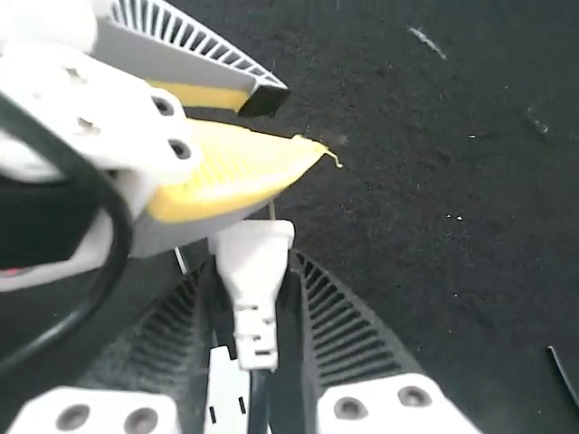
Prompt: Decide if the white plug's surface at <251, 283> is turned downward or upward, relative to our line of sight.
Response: Upward

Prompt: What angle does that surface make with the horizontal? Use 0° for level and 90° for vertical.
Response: 4°

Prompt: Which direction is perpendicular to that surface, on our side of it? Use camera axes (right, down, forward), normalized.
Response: (0.09, -0.38, -0.92)

